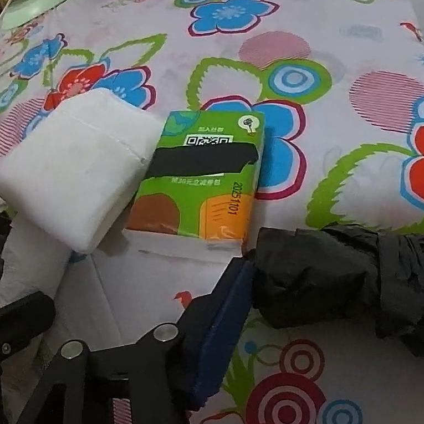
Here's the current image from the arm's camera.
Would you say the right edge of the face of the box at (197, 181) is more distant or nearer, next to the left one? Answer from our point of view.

nearer

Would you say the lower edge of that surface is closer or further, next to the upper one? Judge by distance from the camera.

closer

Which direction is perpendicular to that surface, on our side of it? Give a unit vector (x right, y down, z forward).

(-0.22, -0.51, -0.83)

